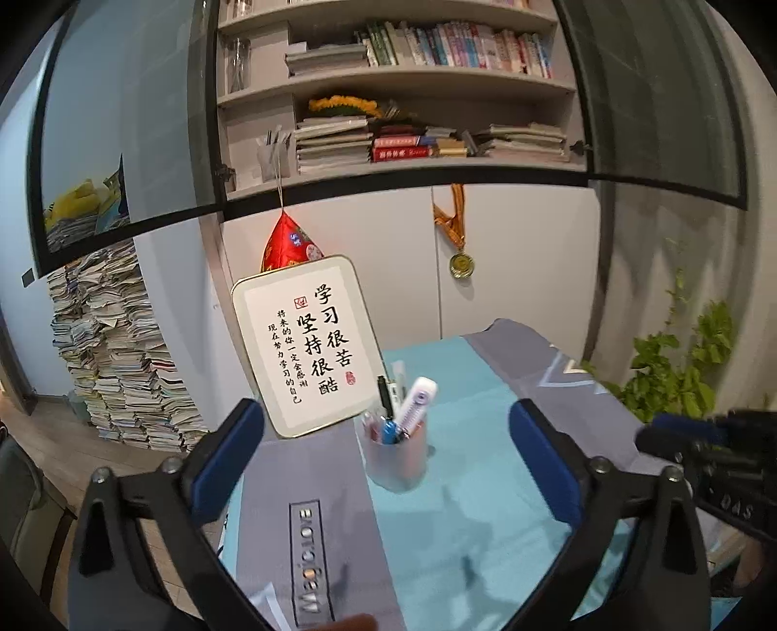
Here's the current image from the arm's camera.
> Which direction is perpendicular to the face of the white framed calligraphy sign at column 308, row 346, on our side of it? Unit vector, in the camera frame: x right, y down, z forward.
(0.36, -0.09, -0.93)
